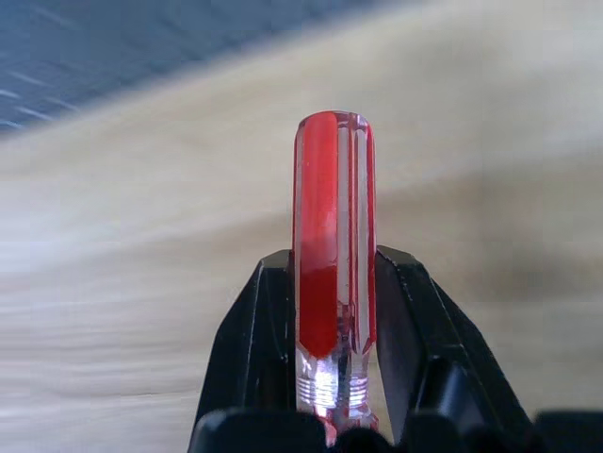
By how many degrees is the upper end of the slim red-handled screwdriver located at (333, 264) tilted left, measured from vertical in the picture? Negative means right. 0
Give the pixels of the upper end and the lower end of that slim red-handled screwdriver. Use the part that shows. (332, 110) and (333, 430)
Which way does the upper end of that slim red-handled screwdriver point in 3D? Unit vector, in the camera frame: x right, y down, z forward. [0.01, -0.98, 0.18]
